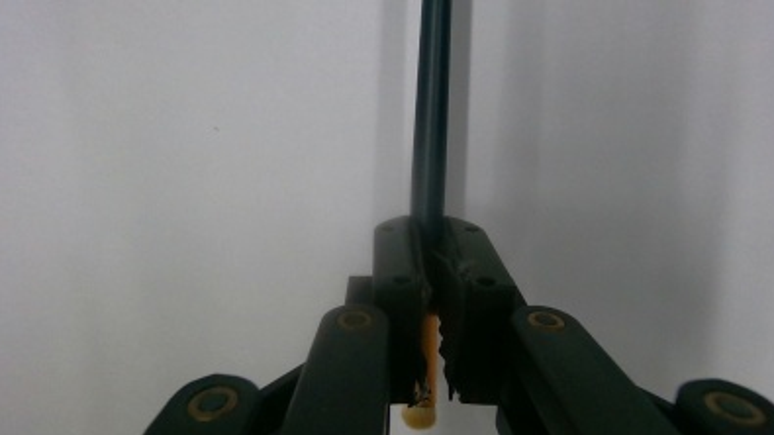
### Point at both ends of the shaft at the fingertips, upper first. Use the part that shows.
<436, 0> and <426, 247>

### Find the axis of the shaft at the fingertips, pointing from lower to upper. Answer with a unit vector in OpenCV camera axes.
x=0.03, y=-1.00, z=-0.09

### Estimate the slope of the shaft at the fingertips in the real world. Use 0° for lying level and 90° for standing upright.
2°

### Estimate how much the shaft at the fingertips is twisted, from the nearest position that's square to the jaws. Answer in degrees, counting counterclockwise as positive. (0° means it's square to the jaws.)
-1

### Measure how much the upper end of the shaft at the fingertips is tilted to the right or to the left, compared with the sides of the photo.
to the right by 2°

